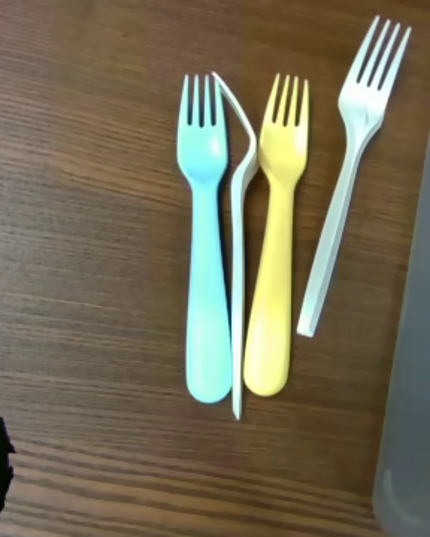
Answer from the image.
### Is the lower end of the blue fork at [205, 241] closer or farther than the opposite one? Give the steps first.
Ends: lower [212, 402]; upper [199, 75]
Axis, upper to lower (right, down, forward): [0.04, 0.99, -0.11]
Result: closer

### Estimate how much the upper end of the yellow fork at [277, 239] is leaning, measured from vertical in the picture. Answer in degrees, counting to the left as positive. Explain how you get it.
Ends: upper [290, 76]; lower [265, 396]
Result: -4

